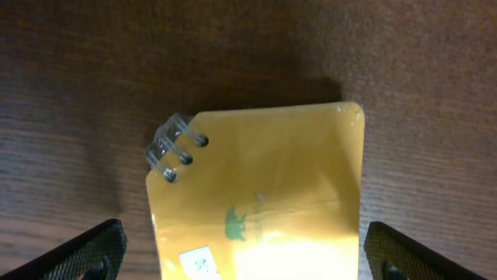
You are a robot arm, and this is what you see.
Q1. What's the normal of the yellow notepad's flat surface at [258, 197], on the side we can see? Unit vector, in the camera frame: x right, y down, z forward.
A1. (0.05, 0.18, -0.98)

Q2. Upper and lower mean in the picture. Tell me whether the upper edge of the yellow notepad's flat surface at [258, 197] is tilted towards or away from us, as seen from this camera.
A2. Towards us.

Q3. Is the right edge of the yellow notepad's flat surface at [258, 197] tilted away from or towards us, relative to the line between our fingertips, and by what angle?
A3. Away from us by 3°.

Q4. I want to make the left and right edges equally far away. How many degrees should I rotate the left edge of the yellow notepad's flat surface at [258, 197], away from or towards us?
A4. Turn it away from us by 5°.

